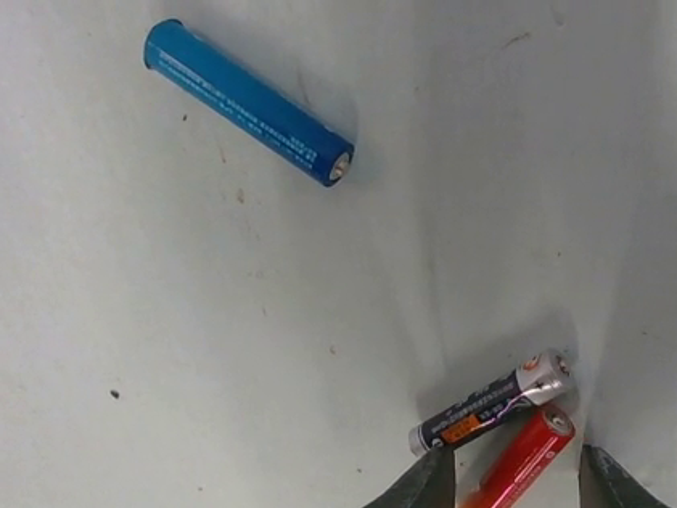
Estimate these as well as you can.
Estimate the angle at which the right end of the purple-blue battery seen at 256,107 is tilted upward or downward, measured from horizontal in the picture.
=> 36 deg downward
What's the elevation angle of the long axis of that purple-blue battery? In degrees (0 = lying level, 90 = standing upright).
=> 1 deg
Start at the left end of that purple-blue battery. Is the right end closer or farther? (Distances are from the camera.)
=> Closer
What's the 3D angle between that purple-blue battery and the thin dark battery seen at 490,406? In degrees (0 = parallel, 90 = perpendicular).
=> 66 deg
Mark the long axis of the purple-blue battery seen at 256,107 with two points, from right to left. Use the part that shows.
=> 346,172 and 150,31
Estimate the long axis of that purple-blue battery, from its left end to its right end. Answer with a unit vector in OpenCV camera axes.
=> [0.78, 0.56, -0.28]
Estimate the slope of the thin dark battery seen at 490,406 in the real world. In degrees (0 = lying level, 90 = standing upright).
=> 5 deg
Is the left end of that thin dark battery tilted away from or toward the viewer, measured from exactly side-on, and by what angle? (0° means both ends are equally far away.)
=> 23 deg away from the viewer
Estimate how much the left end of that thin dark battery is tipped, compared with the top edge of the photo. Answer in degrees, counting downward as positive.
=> 27
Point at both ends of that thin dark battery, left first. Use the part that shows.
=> 411,448 and 568,366
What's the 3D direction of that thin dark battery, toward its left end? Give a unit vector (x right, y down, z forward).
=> [-0.72, 0.52, 0.46]
